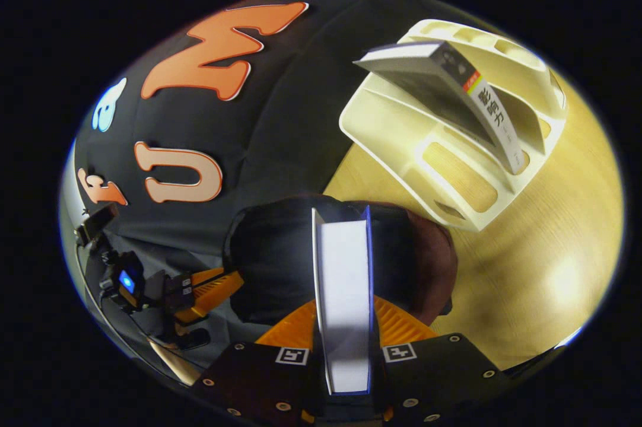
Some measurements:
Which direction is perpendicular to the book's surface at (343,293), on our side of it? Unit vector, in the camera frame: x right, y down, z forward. x=-0.20, y=-0.28, z=-0.94
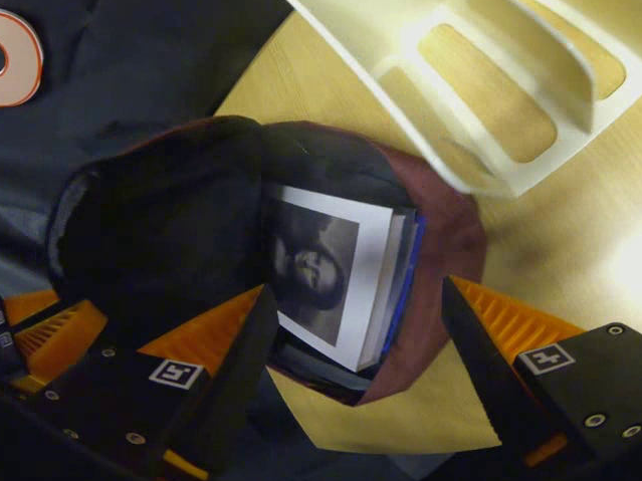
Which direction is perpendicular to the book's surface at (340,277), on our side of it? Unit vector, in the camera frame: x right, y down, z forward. x=-0.73, y=0.07, z=-0.68
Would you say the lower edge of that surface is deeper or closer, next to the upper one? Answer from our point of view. Deeper.
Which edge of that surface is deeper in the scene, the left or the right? The left edge.
